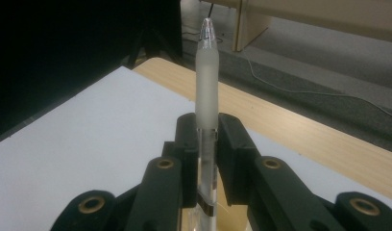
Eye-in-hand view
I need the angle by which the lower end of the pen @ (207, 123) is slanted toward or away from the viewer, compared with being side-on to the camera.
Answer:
Away by 2°.
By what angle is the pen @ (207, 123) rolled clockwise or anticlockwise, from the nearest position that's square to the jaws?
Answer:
Anticlockwise by 1°.
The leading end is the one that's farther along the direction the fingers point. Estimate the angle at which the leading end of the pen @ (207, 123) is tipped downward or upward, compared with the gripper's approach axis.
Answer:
Up by 73°.
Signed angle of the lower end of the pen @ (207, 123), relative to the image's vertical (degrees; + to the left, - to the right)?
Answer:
-1
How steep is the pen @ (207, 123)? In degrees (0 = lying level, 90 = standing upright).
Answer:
42°.
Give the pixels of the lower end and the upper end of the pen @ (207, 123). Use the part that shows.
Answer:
(208, 230) and (206, 18)
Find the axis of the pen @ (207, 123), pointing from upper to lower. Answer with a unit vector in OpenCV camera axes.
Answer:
(0.01, 1.00, -0.01)
